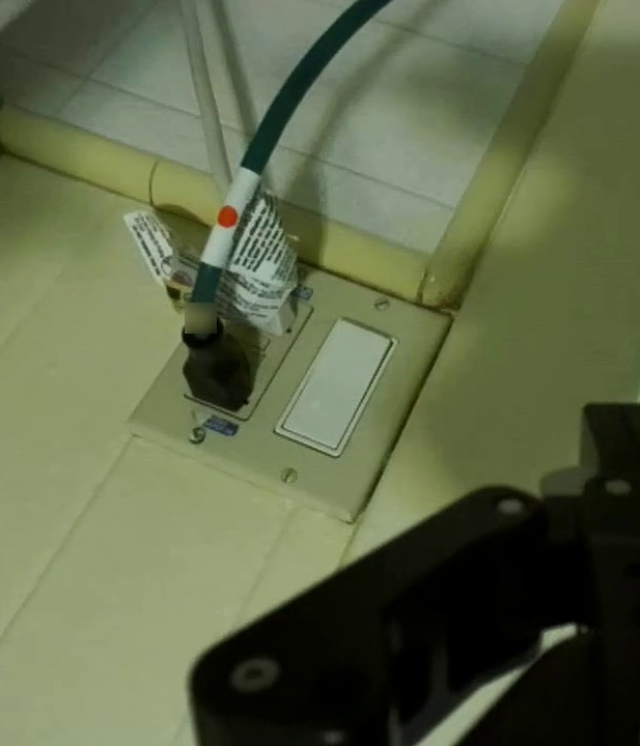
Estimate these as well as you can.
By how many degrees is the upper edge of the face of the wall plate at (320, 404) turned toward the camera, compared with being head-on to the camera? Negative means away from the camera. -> -24
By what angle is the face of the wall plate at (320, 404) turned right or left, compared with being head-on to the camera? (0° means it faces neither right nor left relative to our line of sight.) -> 7 deg left
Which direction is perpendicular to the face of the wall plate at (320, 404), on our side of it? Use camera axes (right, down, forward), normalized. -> [-0.11, -0.45, -0.89]
